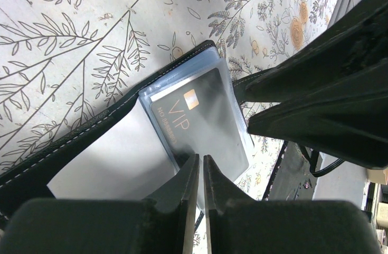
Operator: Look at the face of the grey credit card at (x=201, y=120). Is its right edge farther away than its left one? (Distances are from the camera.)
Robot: Yes.
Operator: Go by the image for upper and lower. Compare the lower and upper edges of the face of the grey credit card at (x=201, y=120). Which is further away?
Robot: Lower.
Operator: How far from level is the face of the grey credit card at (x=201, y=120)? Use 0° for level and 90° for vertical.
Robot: 14°.
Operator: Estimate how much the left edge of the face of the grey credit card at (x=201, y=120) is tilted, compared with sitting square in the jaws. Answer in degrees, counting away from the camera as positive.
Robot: -35
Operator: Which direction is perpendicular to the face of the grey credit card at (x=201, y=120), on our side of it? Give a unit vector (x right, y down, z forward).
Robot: (0.53, 0.16, -0.83)
